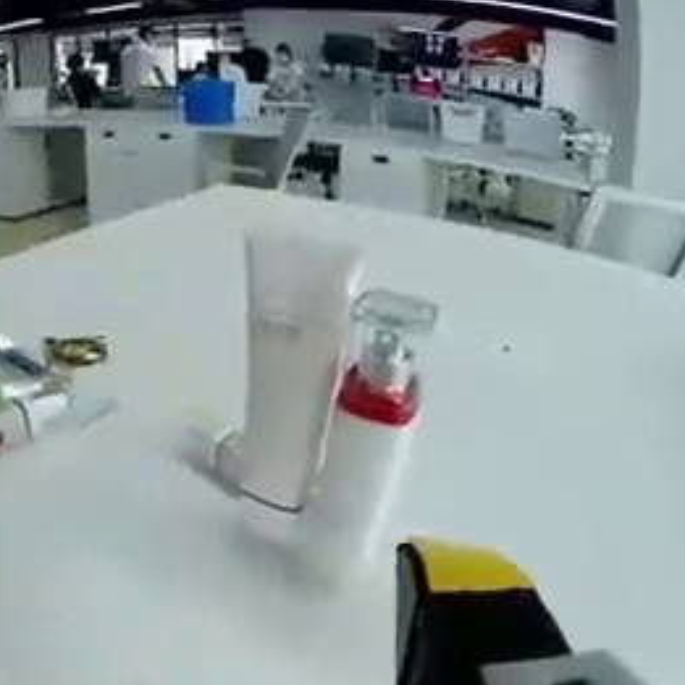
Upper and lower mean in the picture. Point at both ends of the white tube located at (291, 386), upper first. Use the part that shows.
(306, 234) and (266, 536)
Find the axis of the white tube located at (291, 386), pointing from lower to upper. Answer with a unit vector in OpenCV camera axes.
[0.14, -0.90, -0.42]
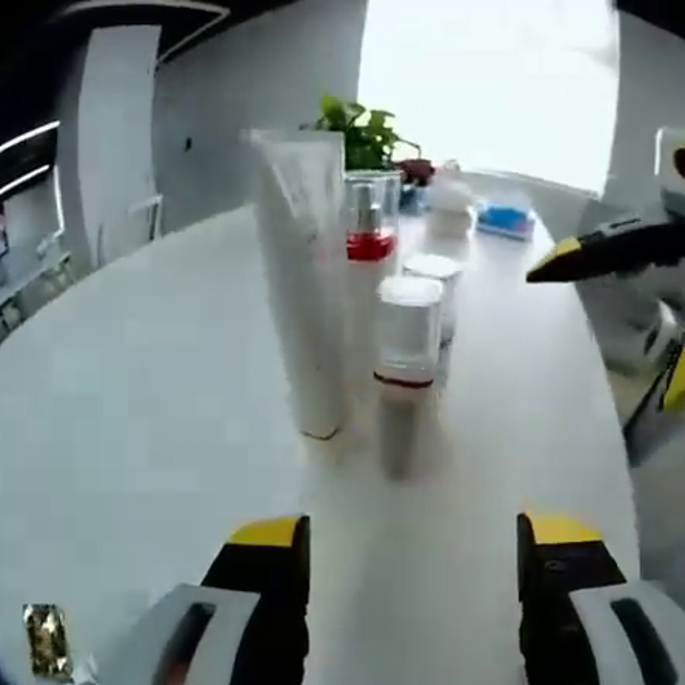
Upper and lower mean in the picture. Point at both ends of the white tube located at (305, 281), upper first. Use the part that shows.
(300, 125) and (326, 438)
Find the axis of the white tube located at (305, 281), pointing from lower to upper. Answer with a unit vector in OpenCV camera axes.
[-0.06, -0.86, -0.51]
